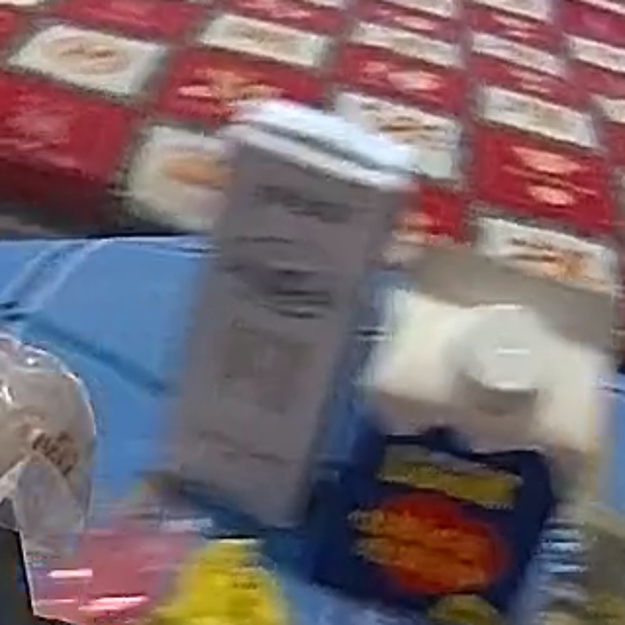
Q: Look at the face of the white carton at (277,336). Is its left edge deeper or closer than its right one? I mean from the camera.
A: deeper
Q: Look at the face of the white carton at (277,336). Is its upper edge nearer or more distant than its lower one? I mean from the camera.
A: nearer
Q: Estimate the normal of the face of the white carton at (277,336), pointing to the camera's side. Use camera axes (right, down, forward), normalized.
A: x=-0.25, y=0.41, z=-0.87
